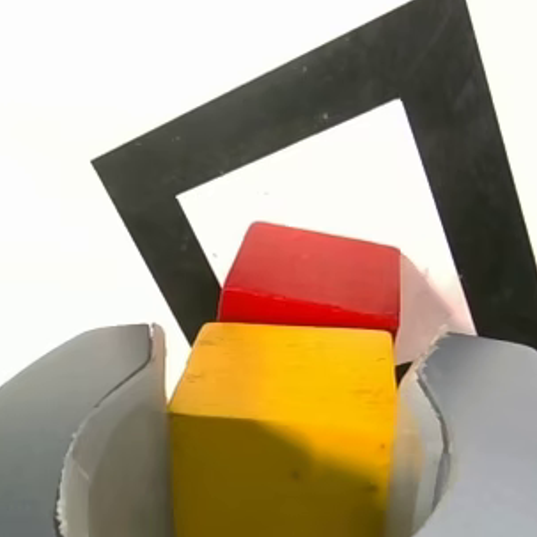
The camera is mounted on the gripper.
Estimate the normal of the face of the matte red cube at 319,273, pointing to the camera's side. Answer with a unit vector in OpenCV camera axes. (0.14, -0.89, -0.43)
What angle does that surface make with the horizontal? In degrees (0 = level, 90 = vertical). 90 degrees
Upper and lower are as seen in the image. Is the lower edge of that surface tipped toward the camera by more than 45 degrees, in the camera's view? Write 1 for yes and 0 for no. 1
